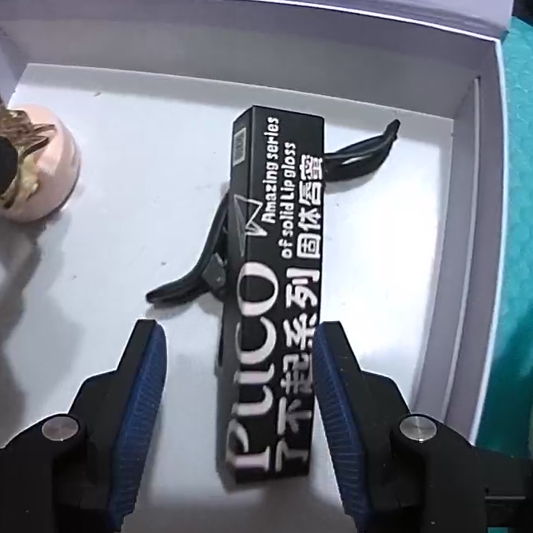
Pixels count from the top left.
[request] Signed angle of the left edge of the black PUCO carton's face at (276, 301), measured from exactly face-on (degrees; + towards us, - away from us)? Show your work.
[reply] Normal (right, down, forward): x=0.29, y=0.00, z=-0.96
Result: 18
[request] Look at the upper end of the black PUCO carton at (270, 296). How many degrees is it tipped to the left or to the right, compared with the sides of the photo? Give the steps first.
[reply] Ends: upper (277, 107); lower (259, 483)
Result: 3 degrees right
